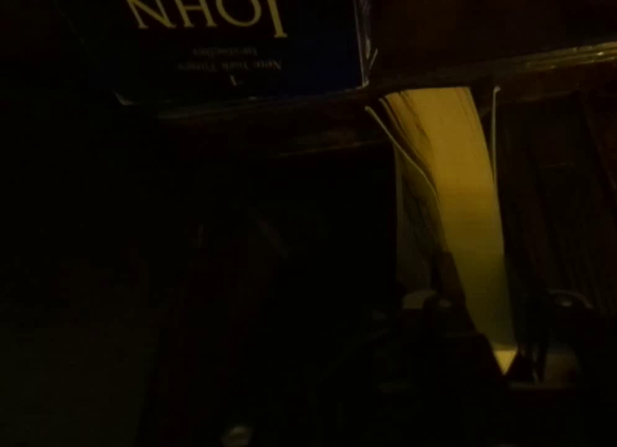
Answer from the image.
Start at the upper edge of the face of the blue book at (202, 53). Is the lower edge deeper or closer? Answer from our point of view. Deeper
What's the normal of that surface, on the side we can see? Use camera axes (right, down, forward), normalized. [-0.06, 0.84, -0.55]
